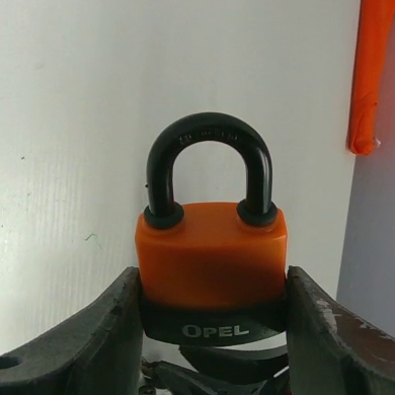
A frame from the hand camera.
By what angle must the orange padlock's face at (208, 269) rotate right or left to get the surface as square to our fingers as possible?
turn it 2° left
